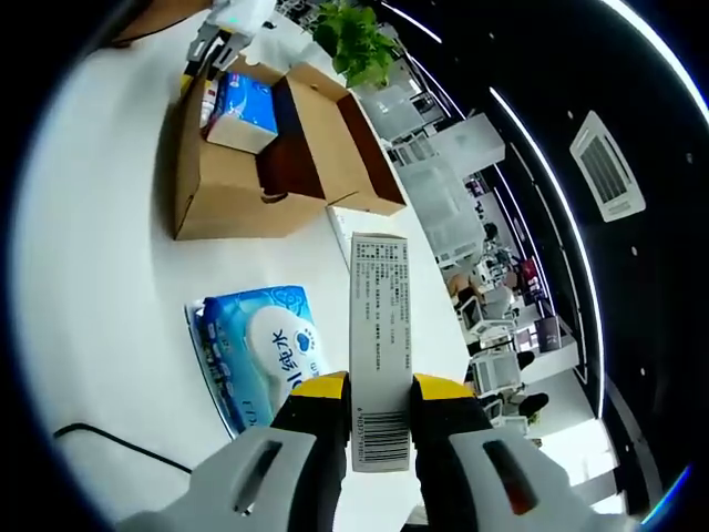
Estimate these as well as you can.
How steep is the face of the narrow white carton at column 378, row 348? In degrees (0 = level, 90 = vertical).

50 degrees

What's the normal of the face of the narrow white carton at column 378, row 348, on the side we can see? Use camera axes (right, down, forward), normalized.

[0.05, -0.26, -0.96]

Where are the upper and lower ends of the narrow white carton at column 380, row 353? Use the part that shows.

column 377, row 232 and column 382, row 471

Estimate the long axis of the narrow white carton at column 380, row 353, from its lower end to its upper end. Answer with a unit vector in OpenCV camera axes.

[0.00, -0.96, 0.26]

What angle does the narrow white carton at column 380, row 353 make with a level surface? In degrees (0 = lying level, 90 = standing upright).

12 degrees

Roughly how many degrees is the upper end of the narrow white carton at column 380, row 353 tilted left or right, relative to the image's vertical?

left by 1 degree

